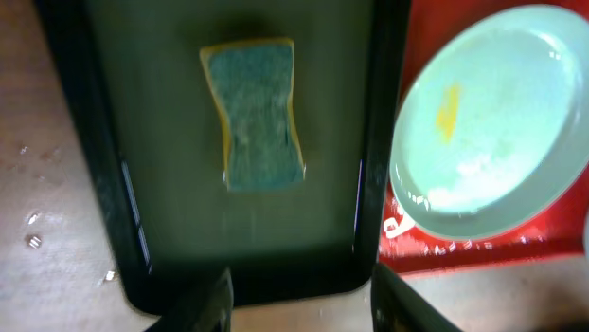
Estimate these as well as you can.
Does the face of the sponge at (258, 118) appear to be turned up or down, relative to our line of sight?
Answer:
down
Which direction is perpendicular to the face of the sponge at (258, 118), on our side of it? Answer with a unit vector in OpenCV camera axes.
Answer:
(0.17, 0.40, -0.90)
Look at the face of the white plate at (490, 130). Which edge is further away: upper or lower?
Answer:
the lower edge
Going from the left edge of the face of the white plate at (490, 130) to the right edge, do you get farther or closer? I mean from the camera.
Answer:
farther
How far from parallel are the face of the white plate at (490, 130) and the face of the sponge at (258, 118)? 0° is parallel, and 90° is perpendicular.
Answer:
1°
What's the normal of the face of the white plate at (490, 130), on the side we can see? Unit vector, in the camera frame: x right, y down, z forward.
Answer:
(0.15, 0.39, -0.91)
